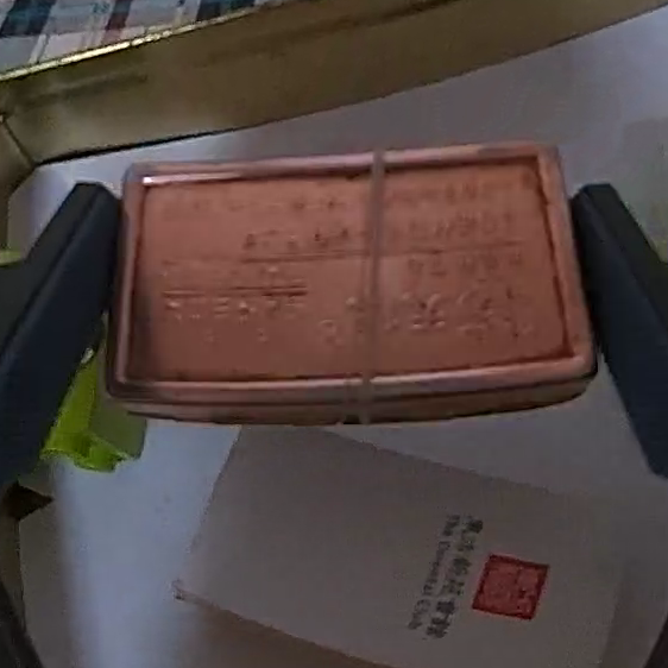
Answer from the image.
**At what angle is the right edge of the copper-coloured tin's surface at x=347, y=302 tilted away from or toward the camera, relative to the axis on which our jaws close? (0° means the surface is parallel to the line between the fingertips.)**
toward by 6 degrees

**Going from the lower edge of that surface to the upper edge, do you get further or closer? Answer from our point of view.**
further

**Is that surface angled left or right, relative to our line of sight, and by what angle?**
left by 5 degrees

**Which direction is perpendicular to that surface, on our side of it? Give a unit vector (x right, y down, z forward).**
(-0.10, -0.25, -0.96)

